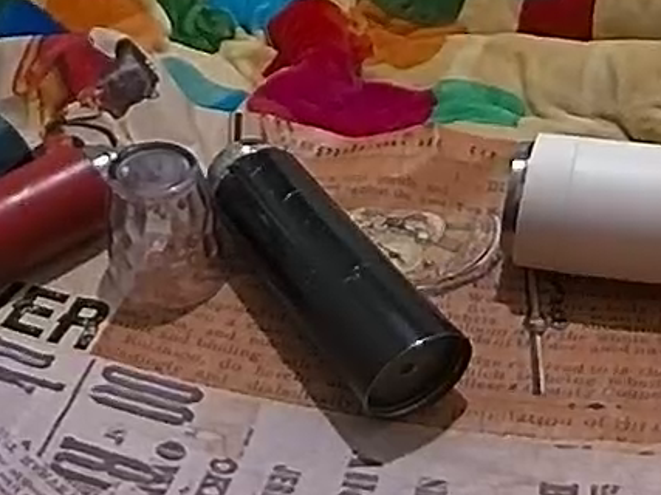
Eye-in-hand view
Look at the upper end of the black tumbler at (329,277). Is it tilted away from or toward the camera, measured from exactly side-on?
Away.
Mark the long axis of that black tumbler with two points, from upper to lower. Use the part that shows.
(224,152) and (439,396)
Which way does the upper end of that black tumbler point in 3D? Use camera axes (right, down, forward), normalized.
x=-0.50, y=-0.58, z=0.64
